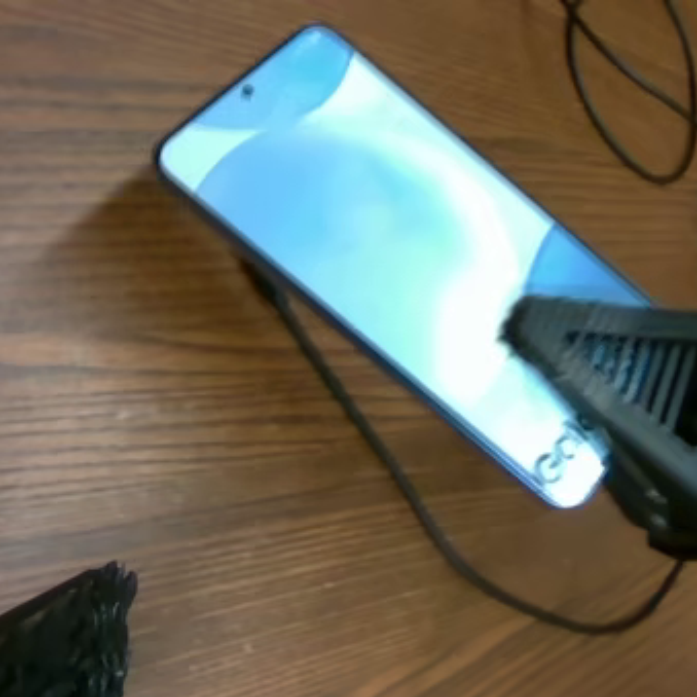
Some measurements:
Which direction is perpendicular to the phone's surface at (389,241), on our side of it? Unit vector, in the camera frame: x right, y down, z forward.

x=0.10, y=-0.26, z=-0.96

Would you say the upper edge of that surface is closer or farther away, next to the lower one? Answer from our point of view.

Farther away.

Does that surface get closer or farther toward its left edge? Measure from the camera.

Closer.

